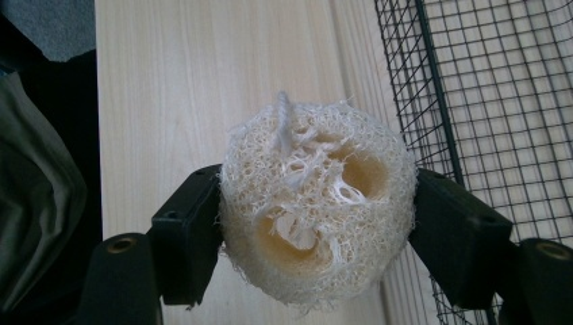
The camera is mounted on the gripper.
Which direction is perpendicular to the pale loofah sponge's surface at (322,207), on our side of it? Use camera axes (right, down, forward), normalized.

[-0.01, 0.05, -1.00]

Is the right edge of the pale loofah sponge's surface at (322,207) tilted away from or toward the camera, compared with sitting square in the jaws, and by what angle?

1 degree toward.

